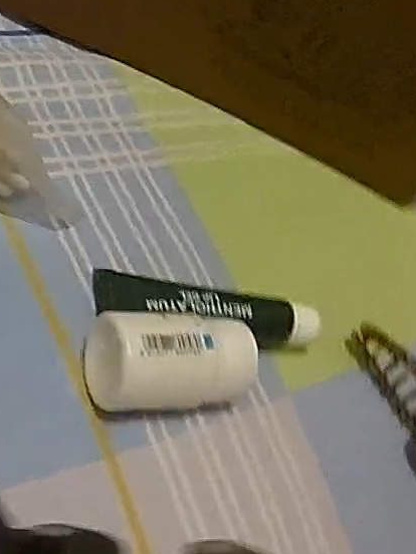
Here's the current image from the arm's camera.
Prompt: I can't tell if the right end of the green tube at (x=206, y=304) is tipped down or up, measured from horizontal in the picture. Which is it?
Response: Down

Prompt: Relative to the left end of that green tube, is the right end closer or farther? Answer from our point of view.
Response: Farther

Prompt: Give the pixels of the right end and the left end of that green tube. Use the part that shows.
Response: (x=320, y=327) and (x=91, y=282)

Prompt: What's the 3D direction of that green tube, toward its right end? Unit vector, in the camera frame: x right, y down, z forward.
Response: x=0.92, y=0.18, z=0.34

